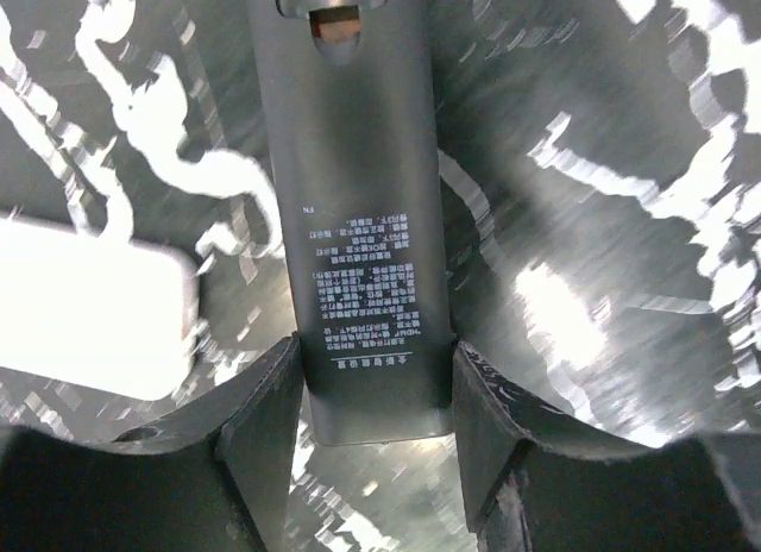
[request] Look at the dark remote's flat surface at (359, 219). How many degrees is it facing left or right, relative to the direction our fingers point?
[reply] 2° left
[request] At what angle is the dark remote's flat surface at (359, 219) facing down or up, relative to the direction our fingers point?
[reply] 36° up
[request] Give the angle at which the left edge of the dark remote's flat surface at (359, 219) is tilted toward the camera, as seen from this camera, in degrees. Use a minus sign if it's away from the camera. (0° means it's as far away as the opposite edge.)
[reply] -4
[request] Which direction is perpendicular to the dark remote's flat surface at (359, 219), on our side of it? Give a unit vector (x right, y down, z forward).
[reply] (-0.03, 0.21, -0.98)
